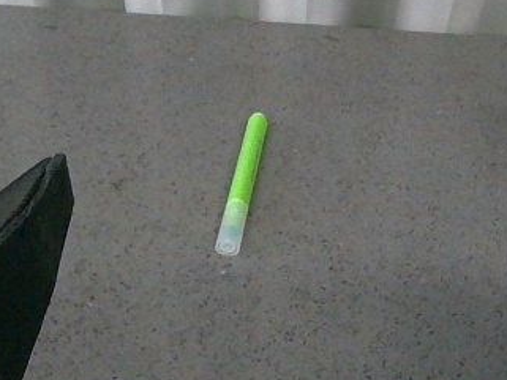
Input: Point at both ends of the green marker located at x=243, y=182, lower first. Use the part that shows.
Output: x=225, y=255 and x=260, y=113
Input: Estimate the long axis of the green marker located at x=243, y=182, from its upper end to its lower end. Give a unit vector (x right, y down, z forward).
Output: [-0.15, 0.70, -0.70]
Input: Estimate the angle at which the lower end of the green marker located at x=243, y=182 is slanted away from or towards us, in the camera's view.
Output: 45 degrees towards
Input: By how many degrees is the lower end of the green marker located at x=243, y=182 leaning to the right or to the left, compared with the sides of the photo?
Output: 13 degrees left
